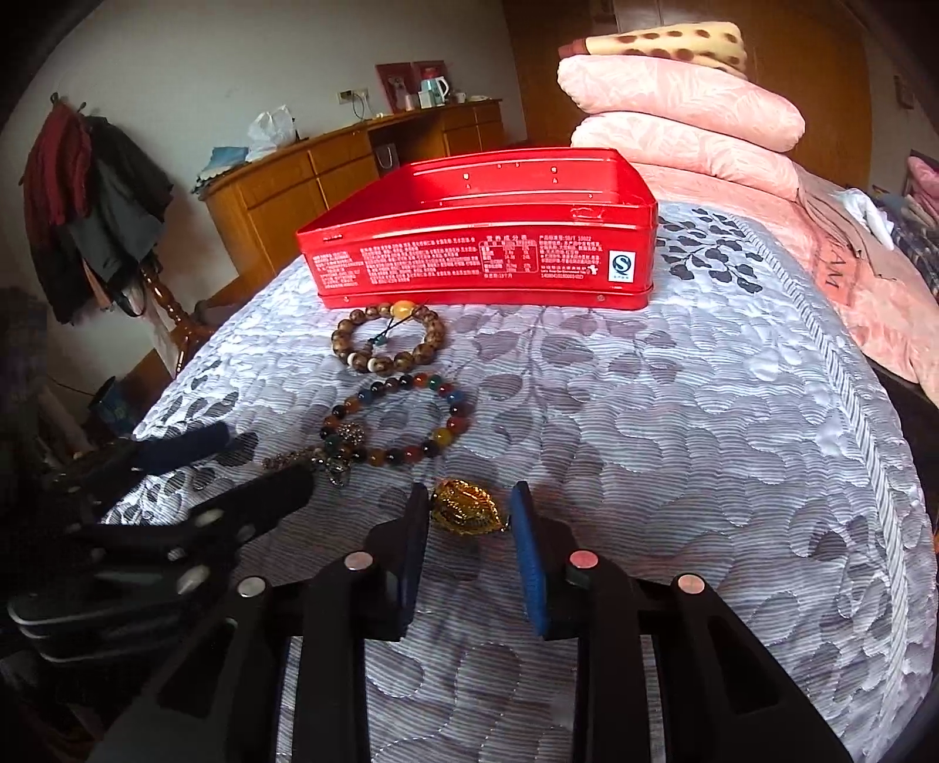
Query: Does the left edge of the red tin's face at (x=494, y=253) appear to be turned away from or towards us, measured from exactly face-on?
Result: Away.
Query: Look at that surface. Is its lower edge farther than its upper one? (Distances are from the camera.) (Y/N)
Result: Y
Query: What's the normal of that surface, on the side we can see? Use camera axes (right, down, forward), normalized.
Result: (-0.25, 0.69, -0.68)
